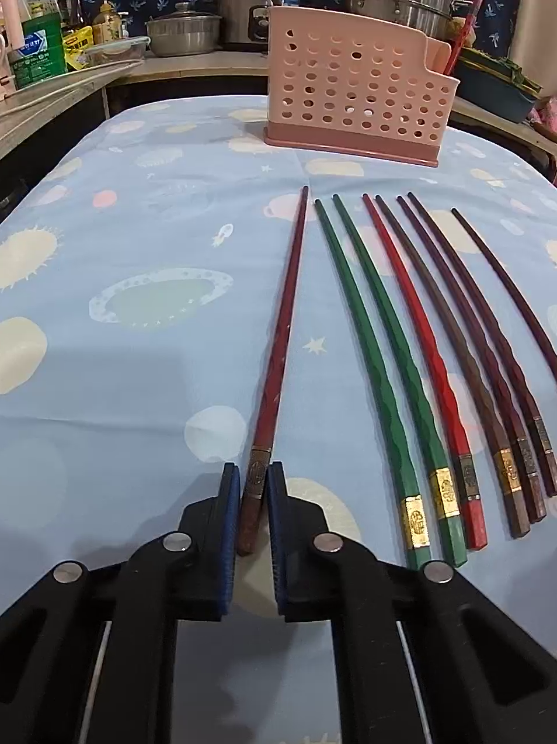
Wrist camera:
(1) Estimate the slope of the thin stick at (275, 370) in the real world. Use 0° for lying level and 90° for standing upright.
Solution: 0°
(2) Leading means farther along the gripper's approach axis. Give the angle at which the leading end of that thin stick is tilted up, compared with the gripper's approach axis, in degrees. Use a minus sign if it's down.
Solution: 43
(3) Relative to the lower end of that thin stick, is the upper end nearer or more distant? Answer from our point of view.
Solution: more distant
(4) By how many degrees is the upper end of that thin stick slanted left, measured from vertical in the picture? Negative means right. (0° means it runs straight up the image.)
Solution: -10
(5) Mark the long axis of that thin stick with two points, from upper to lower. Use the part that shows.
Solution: (306, 186) and (241, 555)
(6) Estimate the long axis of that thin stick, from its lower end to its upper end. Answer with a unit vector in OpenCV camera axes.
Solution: [0.14, -0.83, 0.54]
